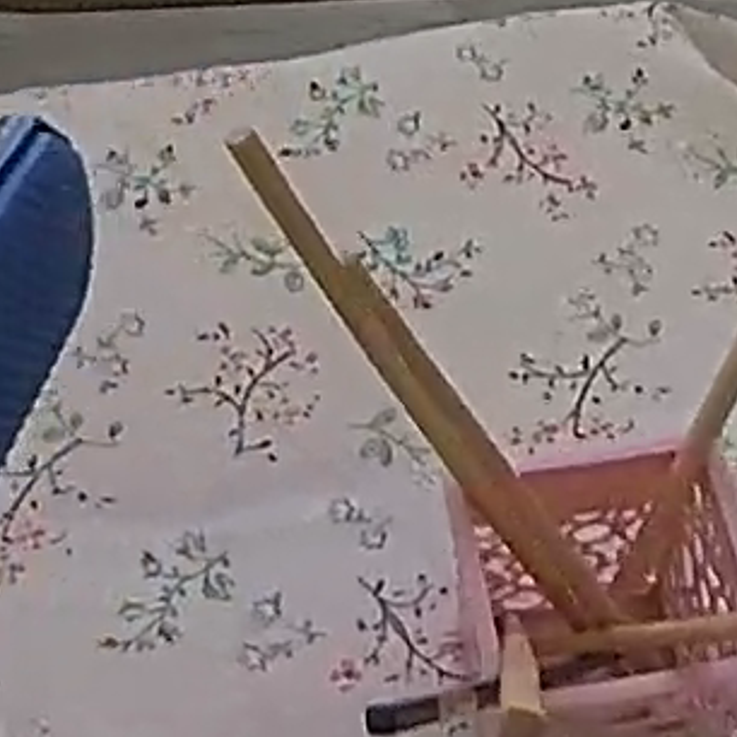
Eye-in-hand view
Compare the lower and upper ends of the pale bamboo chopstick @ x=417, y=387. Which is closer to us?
upper

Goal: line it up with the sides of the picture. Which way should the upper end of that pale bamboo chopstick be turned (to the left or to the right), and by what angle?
turn it right by 37°

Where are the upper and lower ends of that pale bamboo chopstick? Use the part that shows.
x=238, y=135 and x=609, y=629

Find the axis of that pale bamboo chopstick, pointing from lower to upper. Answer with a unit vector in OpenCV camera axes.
[-0.54, -0.75, -0.38]

